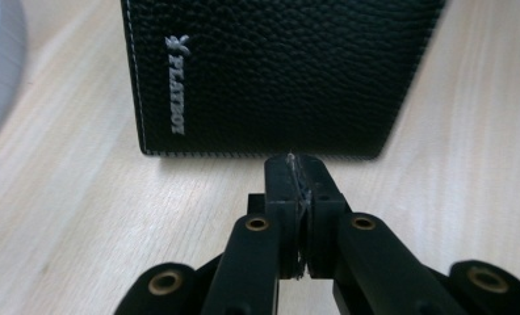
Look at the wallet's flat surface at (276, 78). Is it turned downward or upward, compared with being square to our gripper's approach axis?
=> down
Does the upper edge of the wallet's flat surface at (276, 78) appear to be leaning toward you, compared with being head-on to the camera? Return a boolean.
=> true
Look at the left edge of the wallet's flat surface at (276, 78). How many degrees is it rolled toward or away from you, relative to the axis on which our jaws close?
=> 6 degrees toward
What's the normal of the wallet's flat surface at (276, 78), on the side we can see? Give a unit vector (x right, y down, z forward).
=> (0.07, 0.52, -0.85)
